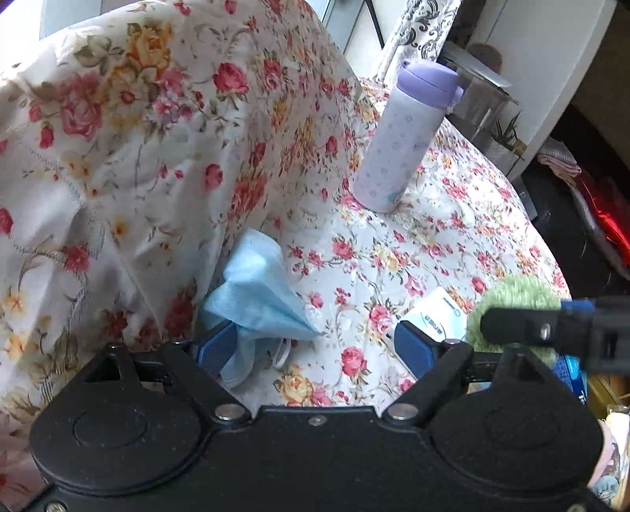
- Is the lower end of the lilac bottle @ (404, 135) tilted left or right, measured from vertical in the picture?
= left
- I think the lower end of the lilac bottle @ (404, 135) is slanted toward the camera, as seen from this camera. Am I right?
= no
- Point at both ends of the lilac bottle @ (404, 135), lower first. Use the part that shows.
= (367, 208) and (439, 63)
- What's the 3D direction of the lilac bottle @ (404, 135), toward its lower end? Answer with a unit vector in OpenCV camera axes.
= x=-0.26, y=0.63, z=0.73
